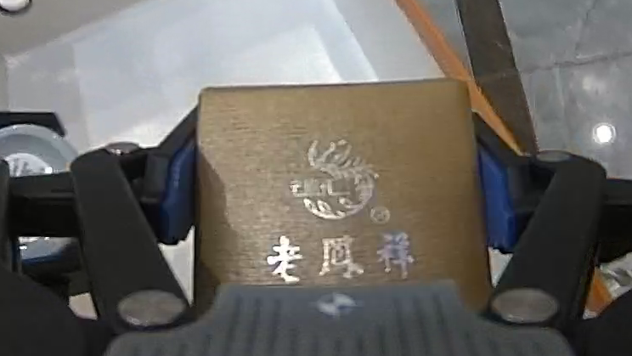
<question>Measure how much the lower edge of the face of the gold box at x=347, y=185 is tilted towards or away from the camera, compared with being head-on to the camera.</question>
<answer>17 deg towards the camera.</answer>
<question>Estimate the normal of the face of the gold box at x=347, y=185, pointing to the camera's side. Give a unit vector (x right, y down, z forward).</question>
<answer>x=-0.02, y=-0.30, z=-0.95</answer>
